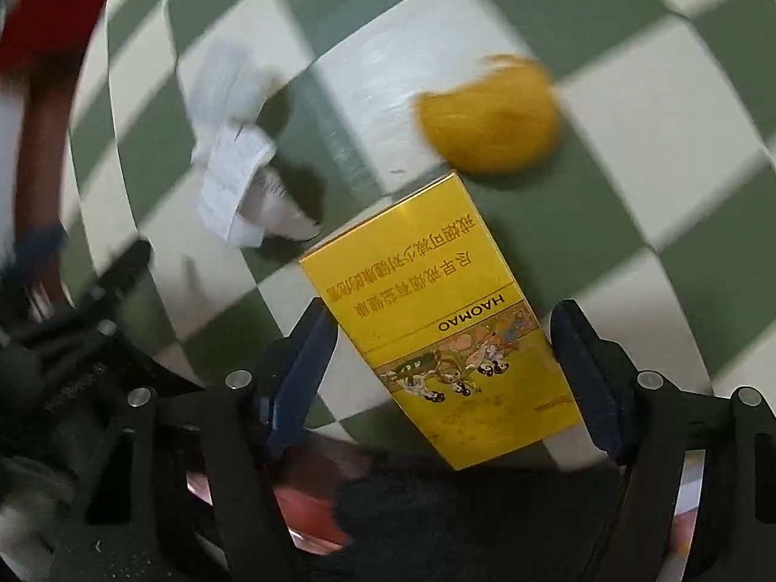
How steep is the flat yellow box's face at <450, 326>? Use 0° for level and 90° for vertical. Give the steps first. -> Normal (right, down, forward): [-0.14, 0.36, -0.92]
Up: [-0.31, 0.19, -0.93]
Result: 14 degrees
